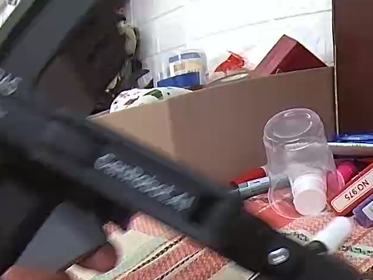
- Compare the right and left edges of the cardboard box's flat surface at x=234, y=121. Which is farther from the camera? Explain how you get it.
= Normal (right, down, forward): [0.57, 0.00, -0.82]
Result: right
